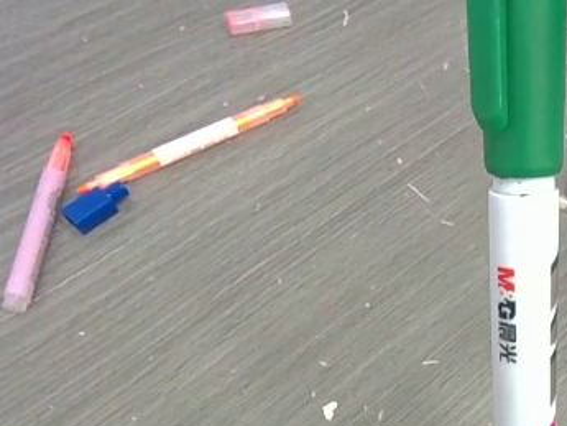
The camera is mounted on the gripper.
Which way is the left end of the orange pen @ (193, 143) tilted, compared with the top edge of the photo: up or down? Down
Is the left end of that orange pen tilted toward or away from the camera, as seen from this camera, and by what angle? 12 degrees toward
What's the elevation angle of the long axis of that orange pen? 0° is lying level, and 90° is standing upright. 1 degree
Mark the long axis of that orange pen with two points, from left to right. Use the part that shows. (78, 191) and (299, 98)
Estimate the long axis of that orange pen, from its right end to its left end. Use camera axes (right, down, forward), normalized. (-0.85, 0.46, -0.25)
